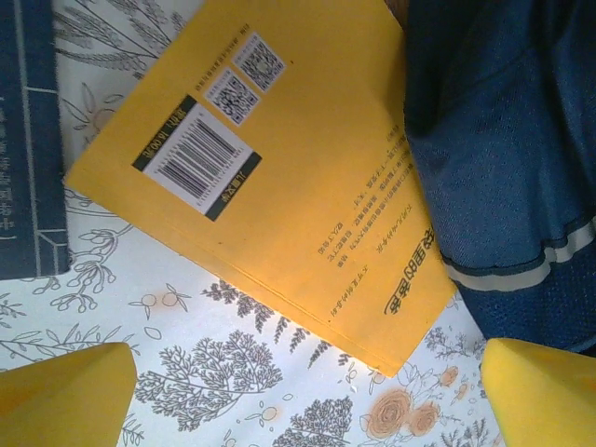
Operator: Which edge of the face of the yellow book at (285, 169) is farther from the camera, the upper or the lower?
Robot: the lower edge
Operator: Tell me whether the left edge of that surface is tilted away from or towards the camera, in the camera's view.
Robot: towards the camera
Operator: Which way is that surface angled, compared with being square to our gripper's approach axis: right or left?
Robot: right
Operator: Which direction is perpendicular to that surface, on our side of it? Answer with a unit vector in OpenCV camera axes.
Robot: x=0.42, y=0.26, z=-0.87
